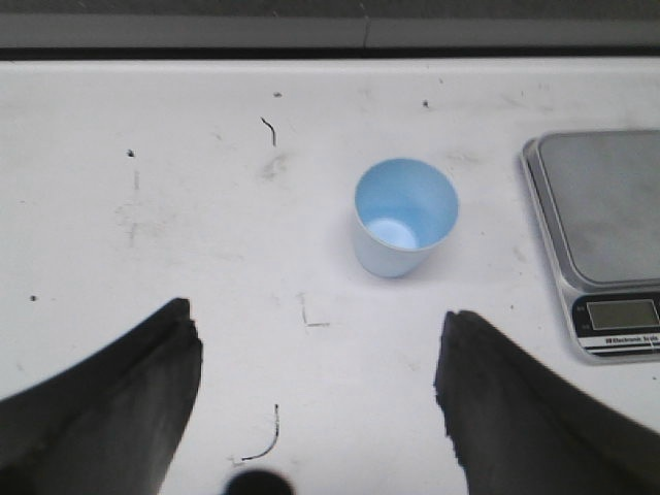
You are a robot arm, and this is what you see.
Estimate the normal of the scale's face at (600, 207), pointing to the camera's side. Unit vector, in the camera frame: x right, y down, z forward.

(0.04, -0.39, -0.92)

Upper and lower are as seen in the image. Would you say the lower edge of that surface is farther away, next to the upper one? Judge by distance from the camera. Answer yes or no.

No

